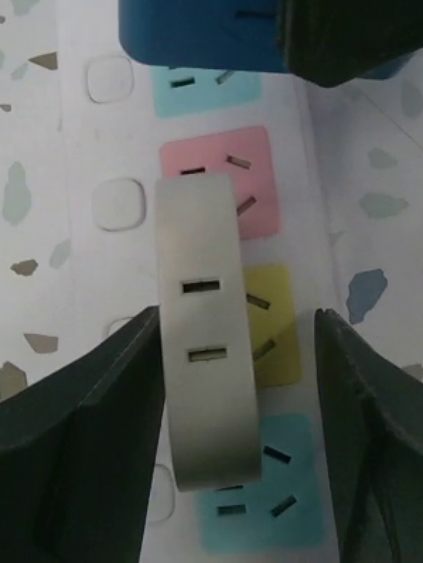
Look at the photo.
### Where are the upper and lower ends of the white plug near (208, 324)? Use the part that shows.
(198, 174) and (218, 487)

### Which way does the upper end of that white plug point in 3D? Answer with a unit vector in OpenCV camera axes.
[-0.07, -0.96, 0.26]

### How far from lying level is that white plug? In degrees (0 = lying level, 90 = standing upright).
10 degrees

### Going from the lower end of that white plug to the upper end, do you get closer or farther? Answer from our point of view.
Farther

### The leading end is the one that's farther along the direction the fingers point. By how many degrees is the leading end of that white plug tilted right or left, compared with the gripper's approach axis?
6 degrees left

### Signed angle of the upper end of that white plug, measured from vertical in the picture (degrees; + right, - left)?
-4

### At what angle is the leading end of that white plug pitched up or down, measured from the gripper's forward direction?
22 degrees up

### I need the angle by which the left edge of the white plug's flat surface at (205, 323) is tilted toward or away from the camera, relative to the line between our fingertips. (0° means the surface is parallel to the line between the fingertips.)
6 degrees toward

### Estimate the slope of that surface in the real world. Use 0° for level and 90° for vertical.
19 degrees

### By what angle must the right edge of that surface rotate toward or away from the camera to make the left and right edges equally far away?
Turn it 1 degree toward the camera

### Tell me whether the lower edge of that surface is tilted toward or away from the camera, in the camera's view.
Toward

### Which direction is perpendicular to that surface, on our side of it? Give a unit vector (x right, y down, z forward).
[0.02, -0.27, -0.96]

